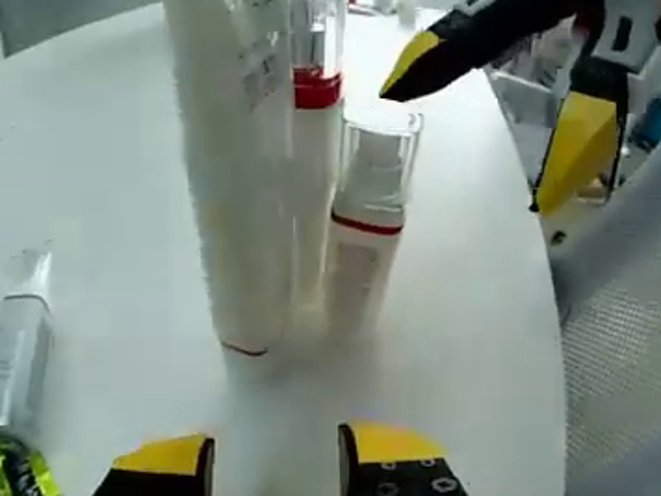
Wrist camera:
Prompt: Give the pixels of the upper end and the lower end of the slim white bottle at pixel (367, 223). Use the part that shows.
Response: (384, 105) and (344, 340)

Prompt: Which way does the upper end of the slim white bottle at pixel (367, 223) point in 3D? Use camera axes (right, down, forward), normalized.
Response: (0.09, -0.77, -0.64)

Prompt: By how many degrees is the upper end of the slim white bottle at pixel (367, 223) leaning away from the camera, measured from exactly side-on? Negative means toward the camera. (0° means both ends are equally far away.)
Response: -39

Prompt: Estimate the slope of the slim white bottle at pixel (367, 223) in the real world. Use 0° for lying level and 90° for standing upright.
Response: 87 degrees

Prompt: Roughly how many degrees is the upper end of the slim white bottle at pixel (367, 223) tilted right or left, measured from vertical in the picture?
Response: 10 degrees right

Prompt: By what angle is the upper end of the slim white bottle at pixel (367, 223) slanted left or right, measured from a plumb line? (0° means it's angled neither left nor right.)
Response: 1 degree left

